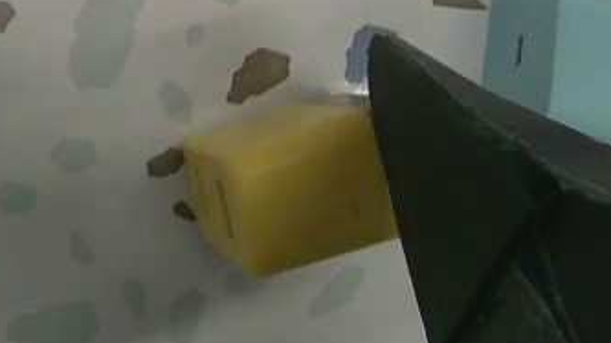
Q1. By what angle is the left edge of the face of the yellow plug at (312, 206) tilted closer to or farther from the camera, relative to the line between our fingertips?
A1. 7 deg closer to the camera

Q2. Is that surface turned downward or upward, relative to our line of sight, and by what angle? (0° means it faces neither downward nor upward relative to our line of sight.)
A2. 17 deg downward

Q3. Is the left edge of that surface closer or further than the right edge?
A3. closer

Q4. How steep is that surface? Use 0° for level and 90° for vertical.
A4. 8 deg

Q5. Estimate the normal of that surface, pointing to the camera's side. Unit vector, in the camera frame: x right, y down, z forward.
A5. (0.28, 0.24, -0.93)

